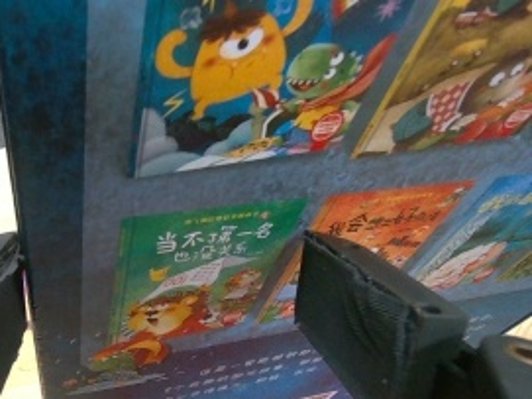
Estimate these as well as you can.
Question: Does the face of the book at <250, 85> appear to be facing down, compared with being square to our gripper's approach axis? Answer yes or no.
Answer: Yes.

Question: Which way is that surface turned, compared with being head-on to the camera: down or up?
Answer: Down.

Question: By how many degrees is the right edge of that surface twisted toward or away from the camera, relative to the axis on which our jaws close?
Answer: 13° away.

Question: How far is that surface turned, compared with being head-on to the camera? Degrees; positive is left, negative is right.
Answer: -30

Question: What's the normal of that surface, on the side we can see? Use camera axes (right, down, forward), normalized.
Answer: (0.45, 0.64, -0.63)

